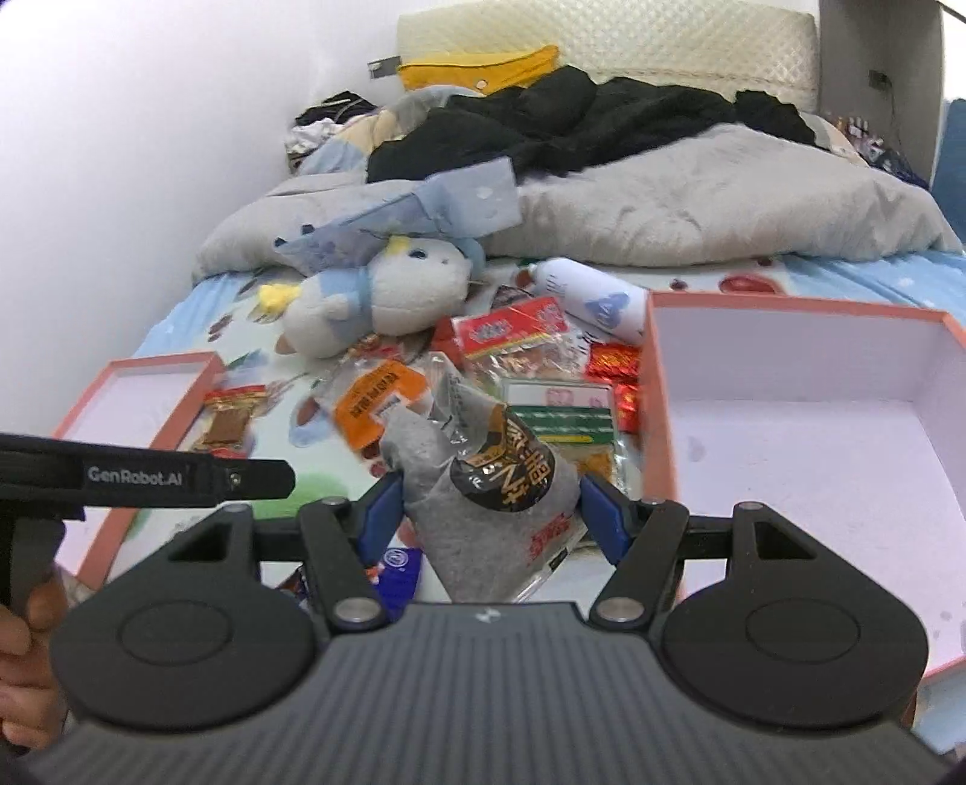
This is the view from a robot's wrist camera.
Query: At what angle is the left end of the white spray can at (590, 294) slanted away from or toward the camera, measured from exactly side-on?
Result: Away by 34 deg
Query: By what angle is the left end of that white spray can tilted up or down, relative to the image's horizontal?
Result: Up by 28 deg
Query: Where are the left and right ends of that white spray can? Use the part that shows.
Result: (530, 263) and (650, 327)
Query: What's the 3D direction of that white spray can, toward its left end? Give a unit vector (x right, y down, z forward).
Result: (-0.60, -0.52, 0.60)
